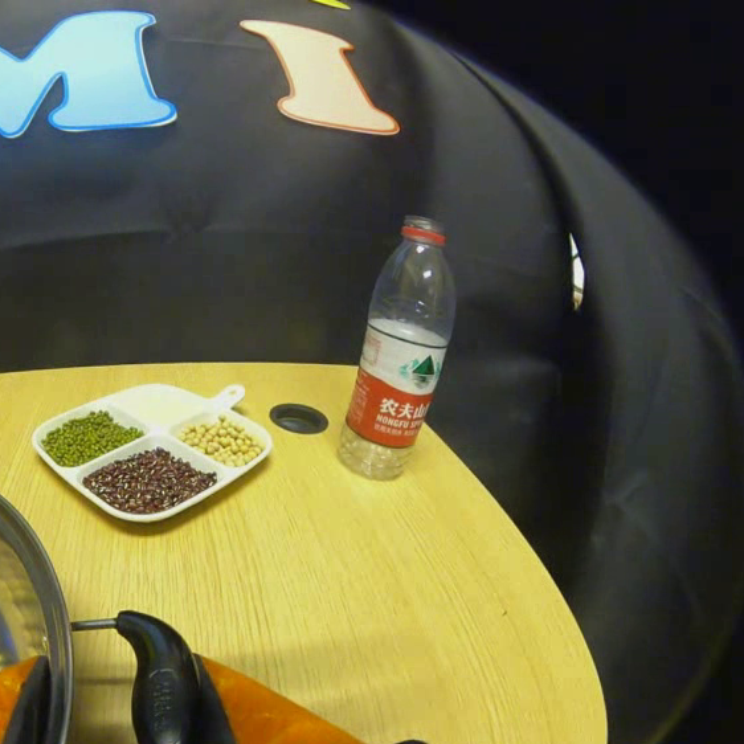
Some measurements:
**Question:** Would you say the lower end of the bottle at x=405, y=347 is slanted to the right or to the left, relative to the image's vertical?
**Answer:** left

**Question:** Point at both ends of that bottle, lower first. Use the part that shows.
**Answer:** x=365, y=475 and x=422, y=217

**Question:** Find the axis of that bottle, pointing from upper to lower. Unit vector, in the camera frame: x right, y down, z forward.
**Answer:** [-0.25, 0.95, 0.17]

